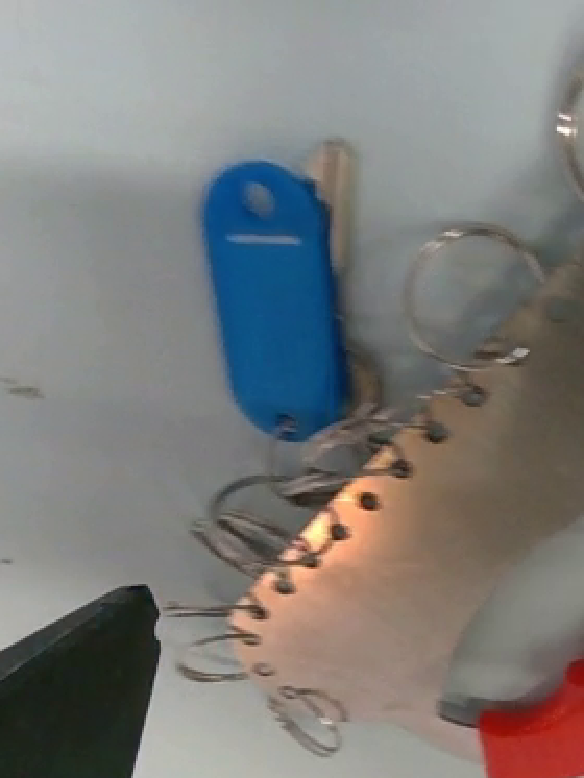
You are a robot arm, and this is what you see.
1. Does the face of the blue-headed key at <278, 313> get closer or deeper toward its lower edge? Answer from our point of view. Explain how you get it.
Normal (right, down, forward): (-0.34, 0.44, -0.83)
Result: Deeper
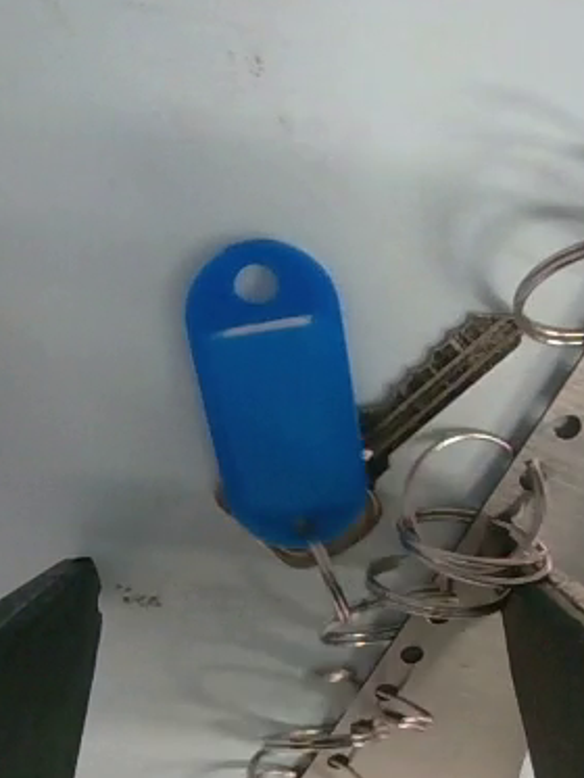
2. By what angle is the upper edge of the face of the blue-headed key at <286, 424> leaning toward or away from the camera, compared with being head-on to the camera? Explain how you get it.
Normal (right, down, forward): (0.04, 0.36, -0.93)
Result: Toward the camera by 24°
